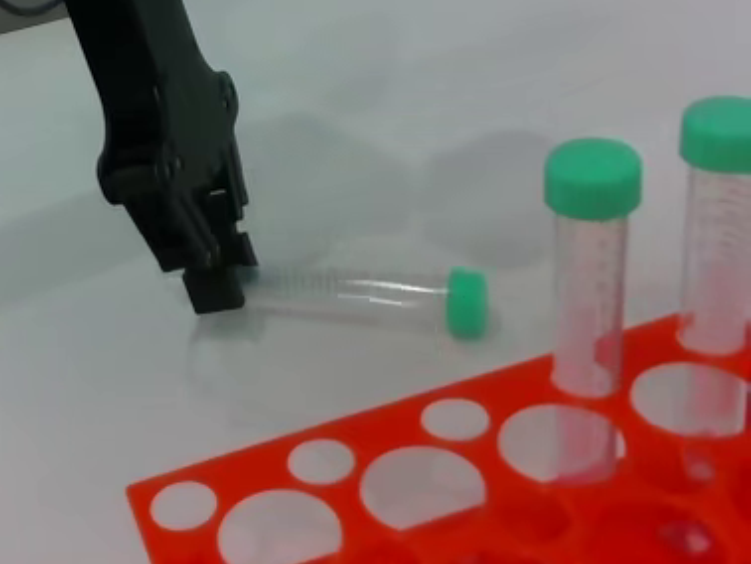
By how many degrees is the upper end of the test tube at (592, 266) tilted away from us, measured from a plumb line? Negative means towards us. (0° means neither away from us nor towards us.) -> -5
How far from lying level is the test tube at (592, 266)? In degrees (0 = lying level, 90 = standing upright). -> 84°.
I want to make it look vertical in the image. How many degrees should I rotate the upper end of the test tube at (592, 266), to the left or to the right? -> Turn it left by 4°.
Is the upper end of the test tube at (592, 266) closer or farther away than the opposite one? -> Closer.
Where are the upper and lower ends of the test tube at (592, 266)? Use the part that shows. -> (601, 139) and (584, 395)
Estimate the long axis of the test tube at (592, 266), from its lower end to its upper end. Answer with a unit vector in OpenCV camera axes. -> x=-0.04, y=-0.75, z=-0.66
